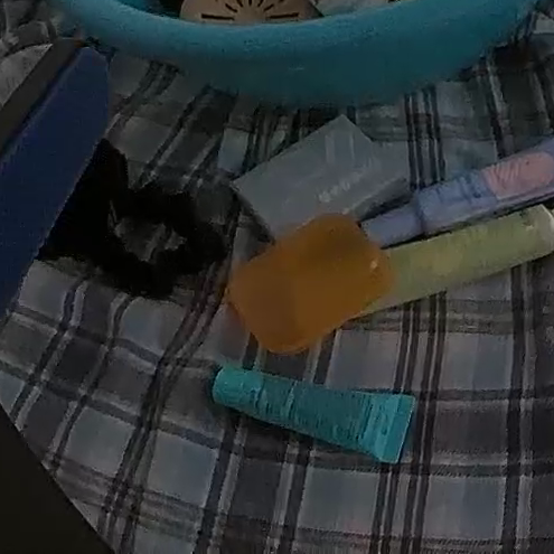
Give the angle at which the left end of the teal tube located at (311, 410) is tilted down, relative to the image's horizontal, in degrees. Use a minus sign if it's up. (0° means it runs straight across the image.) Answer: -14
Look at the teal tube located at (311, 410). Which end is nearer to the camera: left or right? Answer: The right end
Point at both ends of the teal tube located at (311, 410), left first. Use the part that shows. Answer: (213, 382) and (411, 430)
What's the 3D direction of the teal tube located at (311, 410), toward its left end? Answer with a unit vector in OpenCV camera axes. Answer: x=-0.94, y=-0.24, z=0.24
